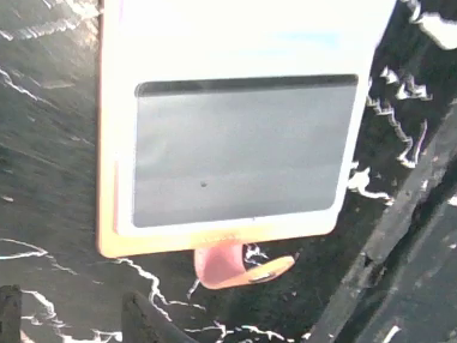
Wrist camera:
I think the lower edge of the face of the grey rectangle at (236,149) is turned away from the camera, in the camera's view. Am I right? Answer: Yes
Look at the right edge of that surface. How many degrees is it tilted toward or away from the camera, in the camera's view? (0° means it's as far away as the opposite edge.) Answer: 30 degrees away
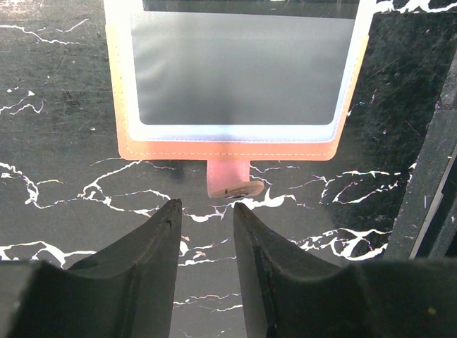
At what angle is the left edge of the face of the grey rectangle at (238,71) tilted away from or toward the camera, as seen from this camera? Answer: 7 degrees toward
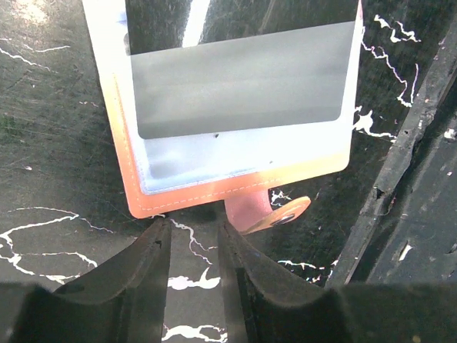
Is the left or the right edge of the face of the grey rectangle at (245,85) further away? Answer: Right
